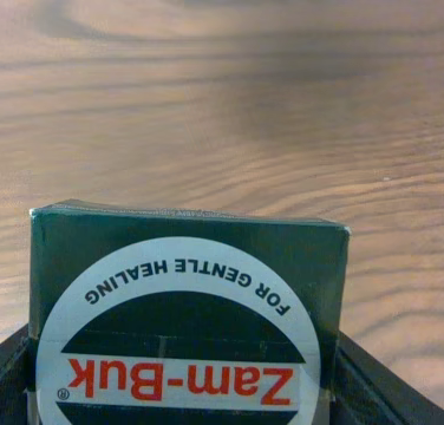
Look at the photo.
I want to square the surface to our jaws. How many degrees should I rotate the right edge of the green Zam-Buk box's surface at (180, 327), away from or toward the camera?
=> turn it 1° toward the camera
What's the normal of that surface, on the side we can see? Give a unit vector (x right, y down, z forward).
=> x=0.11, y=0.02, z=-0.99
